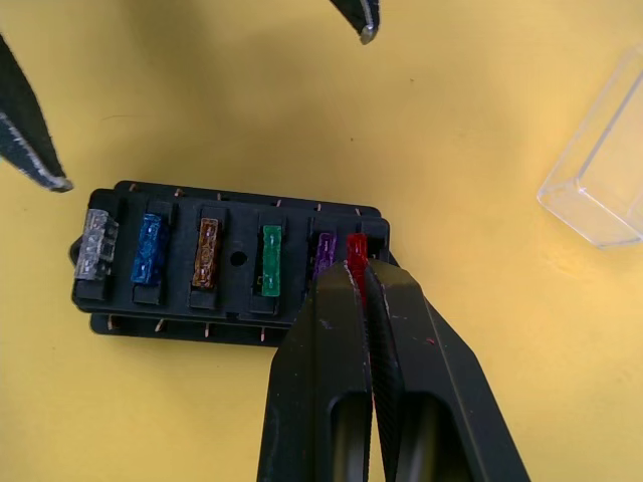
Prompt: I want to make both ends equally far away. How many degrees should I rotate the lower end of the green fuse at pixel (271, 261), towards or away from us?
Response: turn it away from us by 6 deg

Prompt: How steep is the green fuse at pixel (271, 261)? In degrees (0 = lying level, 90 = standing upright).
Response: 1 deg

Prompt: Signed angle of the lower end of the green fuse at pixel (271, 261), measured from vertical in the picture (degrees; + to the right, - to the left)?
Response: -1

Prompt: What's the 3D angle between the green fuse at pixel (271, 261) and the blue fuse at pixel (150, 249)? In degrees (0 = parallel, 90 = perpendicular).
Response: 5 deg

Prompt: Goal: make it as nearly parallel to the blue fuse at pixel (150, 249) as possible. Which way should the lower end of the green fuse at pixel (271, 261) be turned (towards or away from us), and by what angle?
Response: turn it towards us by 3 deg

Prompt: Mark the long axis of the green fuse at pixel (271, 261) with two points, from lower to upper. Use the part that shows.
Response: (271, 296) and (272, 226)

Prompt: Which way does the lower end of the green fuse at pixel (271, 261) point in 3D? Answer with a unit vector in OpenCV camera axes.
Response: x=0.00, y=0.99, z=-0.16

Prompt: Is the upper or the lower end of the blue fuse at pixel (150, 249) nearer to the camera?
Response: the lower end

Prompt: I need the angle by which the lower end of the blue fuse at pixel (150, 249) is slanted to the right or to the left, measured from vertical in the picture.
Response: to the left by 9 deg

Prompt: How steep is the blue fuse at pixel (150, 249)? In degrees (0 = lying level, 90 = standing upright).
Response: 2 deg

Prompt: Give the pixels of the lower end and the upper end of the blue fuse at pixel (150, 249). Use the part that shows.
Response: (144, 284) and (156, 214)

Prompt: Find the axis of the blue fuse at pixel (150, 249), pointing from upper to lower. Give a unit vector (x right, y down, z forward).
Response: x=-0.07, y=0.97, z=-0.22

